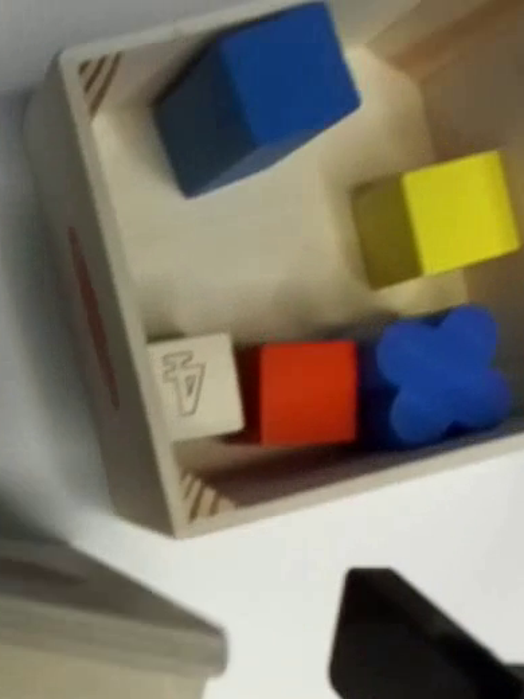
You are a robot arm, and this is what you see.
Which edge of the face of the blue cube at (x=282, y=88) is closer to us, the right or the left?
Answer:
left
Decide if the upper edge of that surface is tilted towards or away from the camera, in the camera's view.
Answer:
away
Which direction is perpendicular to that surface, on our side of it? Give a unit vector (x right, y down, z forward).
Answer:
(0.35, -0.11, -0.93)
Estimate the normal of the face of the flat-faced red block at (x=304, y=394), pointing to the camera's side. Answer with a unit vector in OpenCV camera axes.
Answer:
(0.37, -0.07, -0.93)
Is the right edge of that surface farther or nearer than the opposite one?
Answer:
farther
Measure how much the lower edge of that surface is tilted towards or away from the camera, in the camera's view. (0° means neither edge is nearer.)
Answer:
towards by 2 deg
